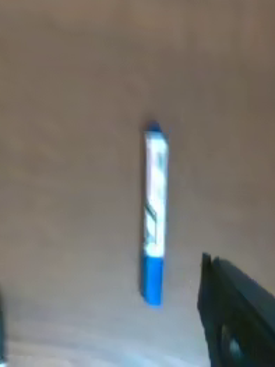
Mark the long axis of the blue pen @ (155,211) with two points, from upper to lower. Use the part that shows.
(159,123) and (151,305)
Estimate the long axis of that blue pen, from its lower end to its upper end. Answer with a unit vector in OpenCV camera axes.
(0.06, -1.00, -0.03)
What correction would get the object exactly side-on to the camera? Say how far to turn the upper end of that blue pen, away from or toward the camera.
Turn it 5° away from the camera
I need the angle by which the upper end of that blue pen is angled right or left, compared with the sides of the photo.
3° right
